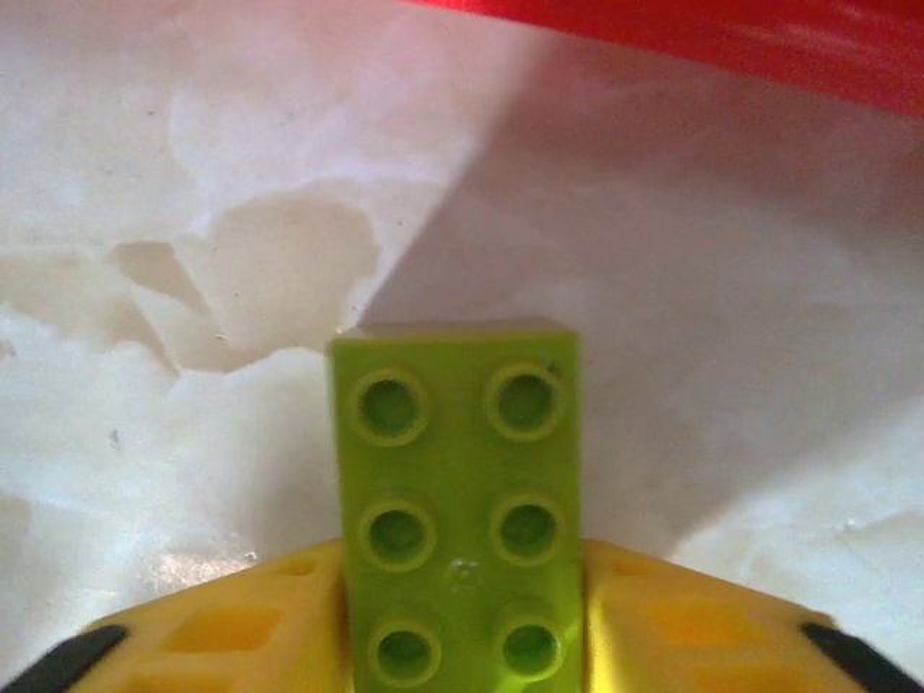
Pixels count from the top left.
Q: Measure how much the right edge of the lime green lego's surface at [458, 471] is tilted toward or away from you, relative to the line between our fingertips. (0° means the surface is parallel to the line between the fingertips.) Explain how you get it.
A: Normal (right, down, forward): x=0.00, y=0.13, z=-0.99
Line between the fingertips: x=1.00, y=0.00, z=0.00
Result: 0°
